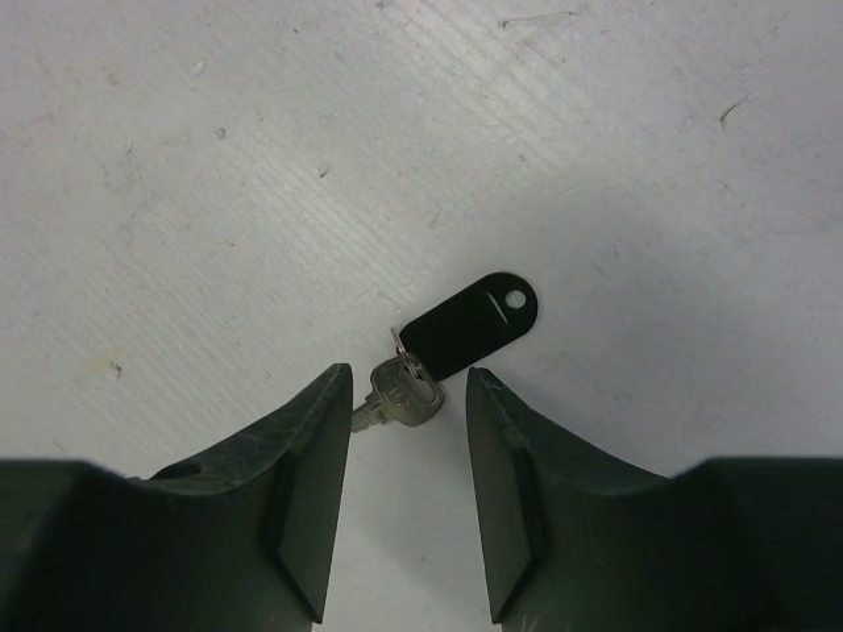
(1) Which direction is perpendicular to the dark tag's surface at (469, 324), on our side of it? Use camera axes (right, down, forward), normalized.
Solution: [-0.22, 0.18, -0.96]
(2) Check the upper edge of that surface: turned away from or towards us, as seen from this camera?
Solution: Towards us.
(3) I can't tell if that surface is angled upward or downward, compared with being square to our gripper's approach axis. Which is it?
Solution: Upward.
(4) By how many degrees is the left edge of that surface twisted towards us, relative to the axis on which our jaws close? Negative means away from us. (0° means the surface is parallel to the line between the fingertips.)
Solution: -13
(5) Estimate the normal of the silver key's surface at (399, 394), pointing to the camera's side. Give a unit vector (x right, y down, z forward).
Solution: [-0.24, 0.24, -0.94]
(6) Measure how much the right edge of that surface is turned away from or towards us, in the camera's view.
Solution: 18° towards us.
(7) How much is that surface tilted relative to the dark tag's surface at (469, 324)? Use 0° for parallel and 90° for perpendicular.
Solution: 4°.
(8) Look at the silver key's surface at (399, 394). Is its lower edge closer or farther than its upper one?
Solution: Farther.
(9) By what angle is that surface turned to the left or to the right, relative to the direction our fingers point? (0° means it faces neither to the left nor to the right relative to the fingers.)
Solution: 18° to the left.
